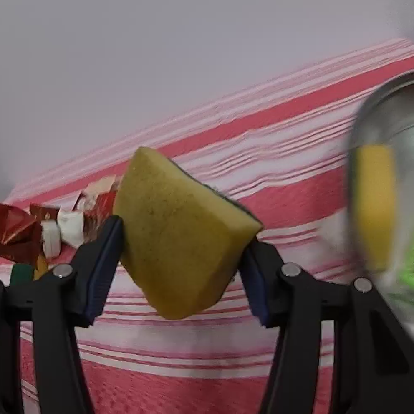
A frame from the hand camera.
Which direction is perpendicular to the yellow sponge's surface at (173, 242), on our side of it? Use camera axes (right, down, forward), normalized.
[-0.52, 0.08, -0.85]

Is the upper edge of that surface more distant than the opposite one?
No

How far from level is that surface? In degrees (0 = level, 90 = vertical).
45°

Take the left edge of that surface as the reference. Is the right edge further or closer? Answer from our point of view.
Closer

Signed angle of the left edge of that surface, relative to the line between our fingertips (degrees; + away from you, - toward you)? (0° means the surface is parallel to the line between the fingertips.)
38

